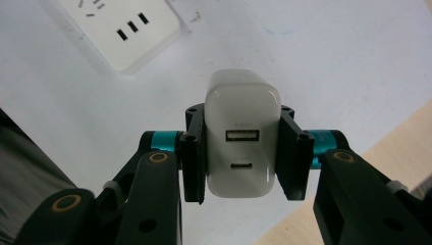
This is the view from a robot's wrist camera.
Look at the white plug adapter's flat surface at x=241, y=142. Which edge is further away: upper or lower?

Lower

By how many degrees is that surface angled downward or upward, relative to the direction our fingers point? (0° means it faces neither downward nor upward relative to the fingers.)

2° up

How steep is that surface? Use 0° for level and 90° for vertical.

12°

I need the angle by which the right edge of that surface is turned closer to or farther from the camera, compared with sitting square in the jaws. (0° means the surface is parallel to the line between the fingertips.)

0°

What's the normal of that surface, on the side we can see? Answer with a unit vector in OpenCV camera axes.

(0.01, 0.28, -0.96)

